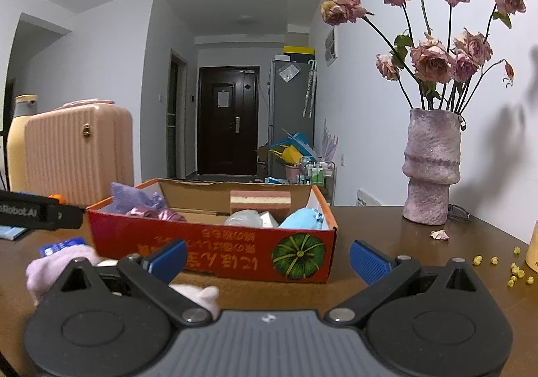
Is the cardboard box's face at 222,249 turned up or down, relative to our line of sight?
Down
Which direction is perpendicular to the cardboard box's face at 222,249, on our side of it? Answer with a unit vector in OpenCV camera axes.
(-0.06, 0.27, -0.96)
